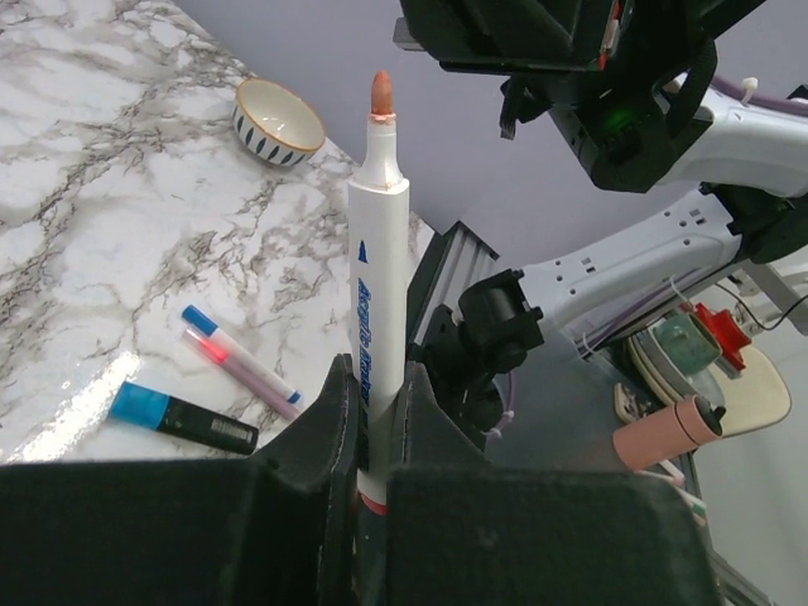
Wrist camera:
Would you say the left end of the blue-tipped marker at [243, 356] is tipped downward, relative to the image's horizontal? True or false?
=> false
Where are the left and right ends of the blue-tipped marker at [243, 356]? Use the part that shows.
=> [185, 309] and [299, 400]
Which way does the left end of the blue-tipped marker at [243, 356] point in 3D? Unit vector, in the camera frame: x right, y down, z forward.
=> x=-0.75, y=-0.65, z=-0.15
